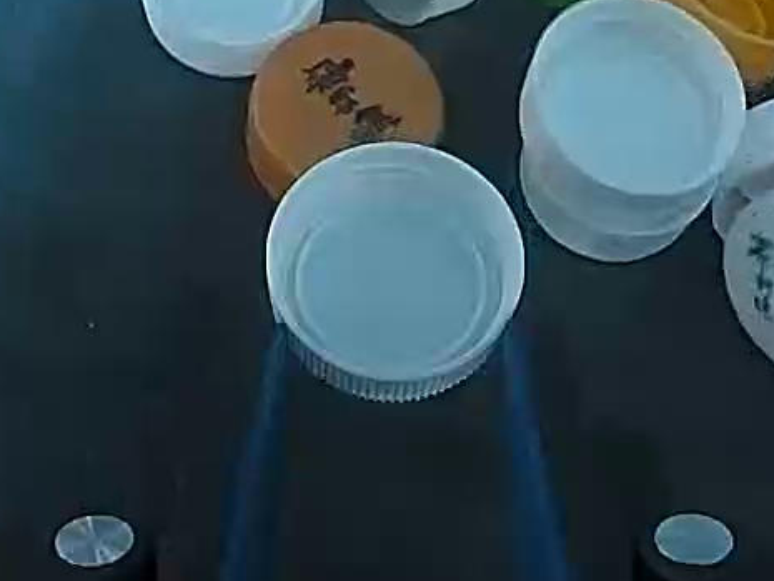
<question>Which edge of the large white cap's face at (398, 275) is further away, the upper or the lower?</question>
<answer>upper</answer>
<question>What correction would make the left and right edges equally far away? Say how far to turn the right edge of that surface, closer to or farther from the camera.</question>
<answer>turn it 3° closer to the camera</answer>
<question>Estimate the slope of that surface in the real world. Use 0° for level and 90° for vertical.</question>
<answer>8°</answer>
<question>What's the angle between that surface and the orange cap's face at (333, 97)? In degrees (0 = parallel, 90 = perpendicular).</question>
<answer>4°</answer>
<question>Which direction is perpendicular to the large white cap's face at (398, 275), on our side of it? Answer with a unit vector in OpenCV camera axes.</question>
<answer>[0.05, -0.27, -0.96]</answer>
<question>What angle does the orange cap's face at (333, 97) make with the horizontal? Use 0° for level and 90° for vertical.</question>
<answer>5°</answer>
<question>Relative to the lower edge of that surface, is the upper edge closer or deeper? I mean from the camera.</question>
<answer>deeper</answer>
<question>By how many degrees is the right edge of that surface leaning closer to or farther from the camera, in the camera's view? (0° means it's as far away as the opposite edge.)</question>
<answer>5° farther</answer>
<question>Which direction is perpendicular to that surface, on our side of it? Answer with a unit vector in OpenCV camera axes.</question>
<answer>[0.12, -0.26, -0.96]</answer>
